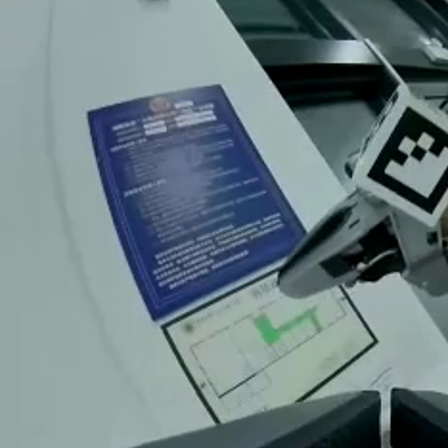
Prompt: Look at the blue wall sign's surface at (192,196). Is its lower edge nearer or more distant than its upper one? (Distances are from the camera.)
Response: Nearer.

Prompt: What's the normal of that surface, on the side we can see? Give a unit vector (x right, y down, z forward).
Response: (0.03, -0.47, -0.88)

